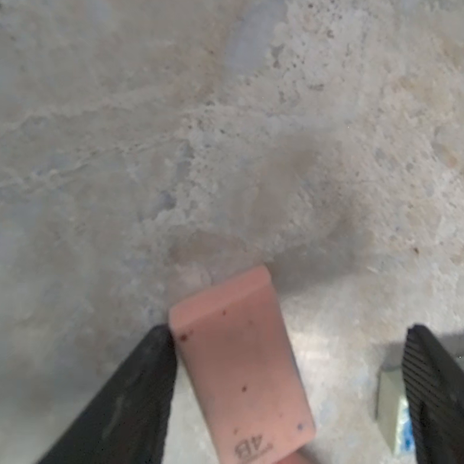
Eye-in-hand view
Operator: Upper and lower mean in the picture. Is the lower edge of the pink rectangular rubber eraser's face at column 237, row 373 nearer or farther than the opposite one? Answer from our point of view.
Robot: farther
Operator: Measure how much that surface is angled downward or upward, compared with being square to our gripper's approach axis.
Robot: 20 deg up
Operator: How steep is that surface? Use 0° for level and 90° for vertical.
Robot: 5 deg
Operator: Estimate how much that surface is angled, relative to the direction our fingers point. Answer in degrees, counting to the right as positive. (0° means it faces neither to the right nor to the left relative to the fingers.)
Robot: 14
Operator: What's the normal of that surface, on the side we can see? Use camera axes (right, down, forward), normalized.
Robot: [0.09, 0.36, -0.93]
